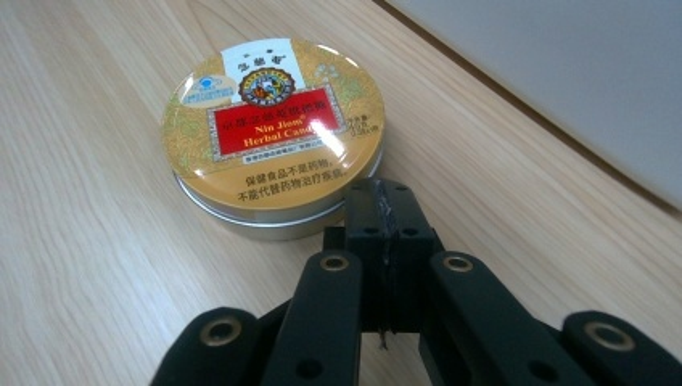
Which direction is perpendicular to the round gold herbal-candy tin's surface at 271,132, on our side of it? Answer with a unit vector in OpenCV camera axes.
x=0.00, y=-0.39, z=-0.92
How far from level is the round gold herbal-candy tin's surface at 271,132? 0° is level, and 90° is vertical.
5°
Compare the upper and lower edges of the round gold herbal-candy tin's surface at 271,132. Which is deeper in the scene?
the upper edge
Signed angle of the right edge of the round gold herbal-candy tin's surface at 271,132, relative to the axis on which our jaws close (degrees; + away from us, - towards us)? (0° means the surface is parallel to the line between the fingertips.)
-1
